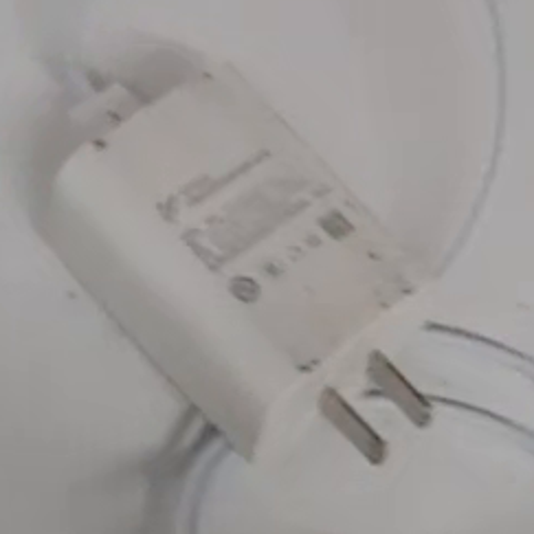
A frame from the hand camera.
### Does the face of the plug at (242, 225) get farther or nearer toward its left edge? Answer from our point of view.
Nearer.

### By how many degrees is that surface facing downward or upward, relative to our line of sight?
Up by 39°.

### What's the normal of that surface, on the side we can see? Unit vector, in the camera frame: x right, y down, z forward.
x=0.19, y=-0.60, z=-0.78

